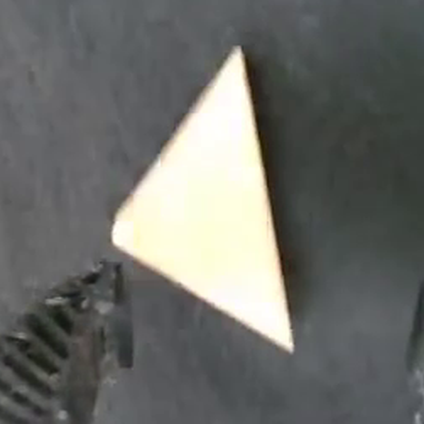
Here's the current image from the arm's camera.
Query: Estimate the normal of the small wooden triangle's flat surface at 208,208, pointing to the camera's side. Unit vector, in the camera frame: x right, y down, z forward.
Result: x=-0.05, y=0.45, z=-0.89
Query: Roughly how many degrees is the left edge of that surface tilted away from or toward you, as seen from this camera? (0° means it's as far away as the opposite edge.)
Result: Away by 3 degrees.
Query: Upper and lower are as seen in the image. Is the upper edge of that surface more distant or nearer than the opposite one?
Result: Nearer.
